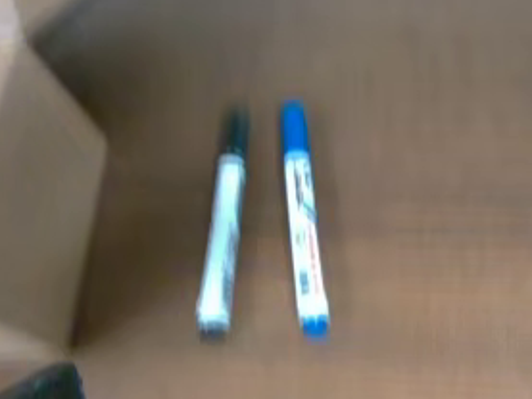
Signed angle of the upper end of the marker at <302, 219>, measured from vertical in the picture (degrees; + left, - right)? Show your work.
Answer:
Ends: upper <291, 102>; lower <313, 339>
Result: 5
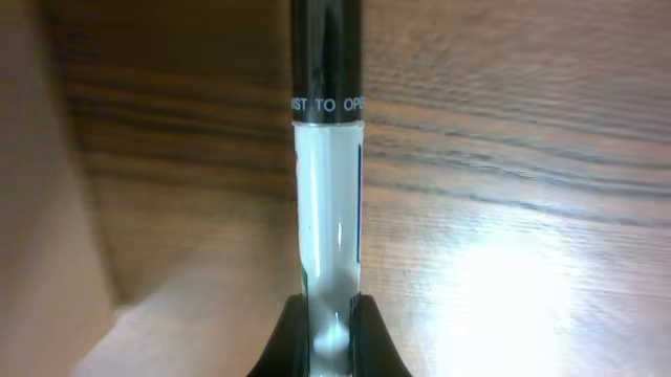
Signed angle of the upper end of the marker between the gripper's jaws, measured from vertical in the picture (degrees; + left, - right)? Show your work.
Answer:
Ends: upper <326, 0>; lower <330, 376>
Result: 1
